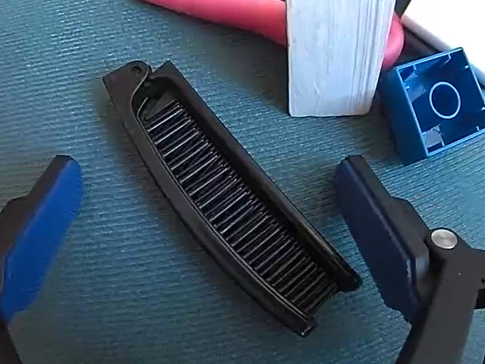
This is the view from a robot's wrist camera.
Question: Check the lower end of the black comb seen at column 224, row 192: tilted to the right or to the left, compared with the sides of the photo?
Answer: right

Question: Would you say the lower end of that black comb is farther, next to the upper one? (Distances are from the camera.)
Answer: no

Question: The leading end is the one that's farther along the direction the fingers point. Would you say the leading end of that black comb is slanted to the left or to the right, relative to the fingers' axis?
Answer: left

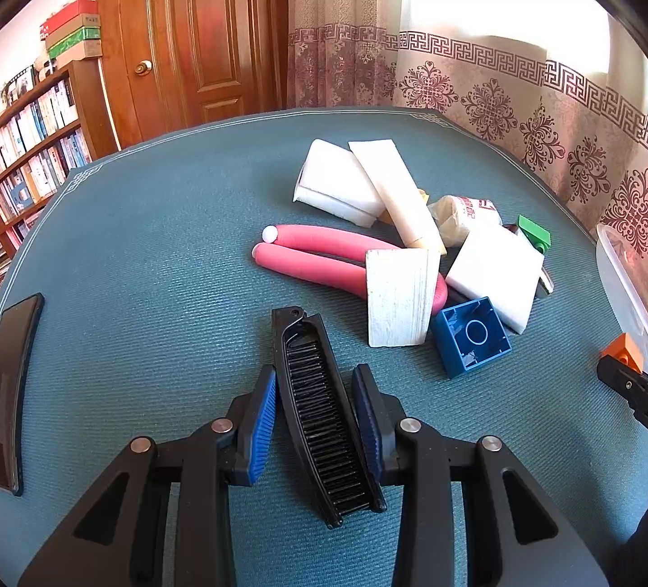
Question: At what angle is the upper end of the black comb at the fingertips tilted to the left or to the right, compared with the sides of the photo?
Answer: 17 degrees left

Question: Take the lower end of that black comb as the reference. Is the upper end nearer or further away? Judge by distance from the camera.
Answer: further away

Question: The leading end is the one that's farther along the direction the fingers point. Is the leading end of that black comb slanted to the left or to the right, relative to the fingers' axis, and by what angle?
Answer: 19 degrees left

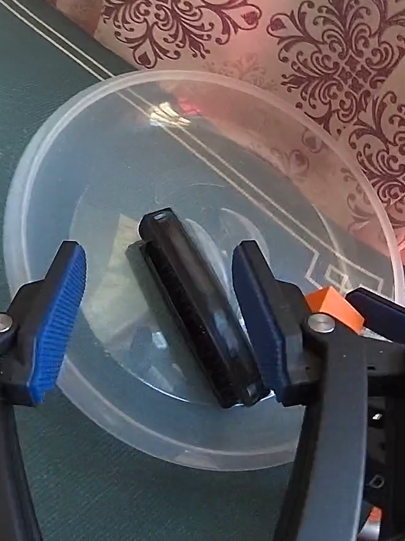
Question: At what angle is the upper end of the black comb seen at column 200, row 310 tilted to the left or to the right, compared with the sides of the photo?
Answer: 27 degrees left

